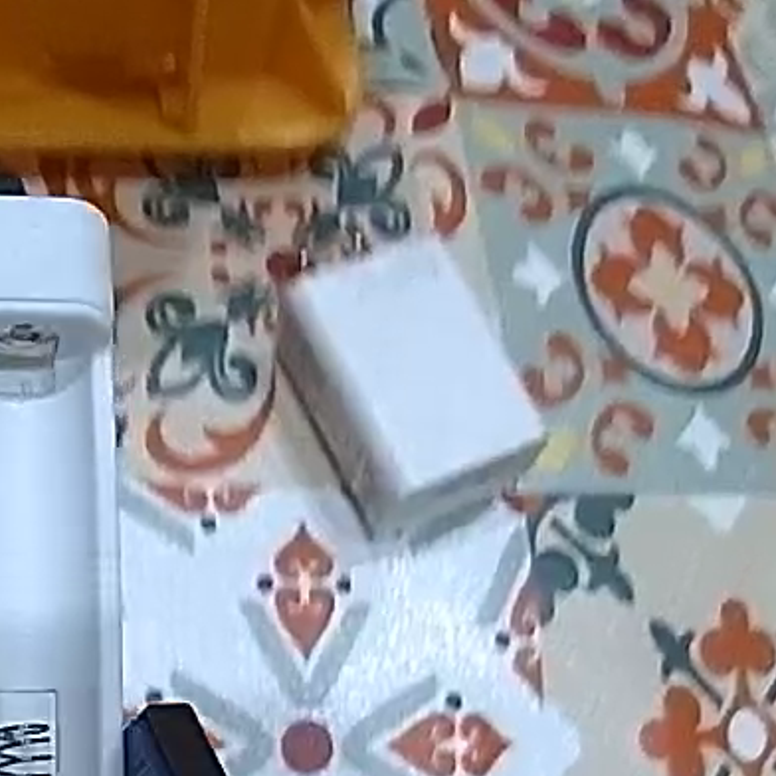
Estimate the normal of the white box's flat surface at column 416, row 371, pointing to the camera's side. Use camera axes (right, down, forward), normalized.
x=0.21, y=-0.45, z=-0.87
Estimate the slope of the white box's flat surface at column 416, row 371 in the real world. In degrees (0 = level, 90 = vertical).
2 degrees
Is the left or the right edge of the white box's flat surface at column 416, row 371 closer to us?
The left edge
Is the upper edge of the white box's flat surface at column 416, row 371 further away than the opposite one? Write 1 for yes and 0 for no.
1
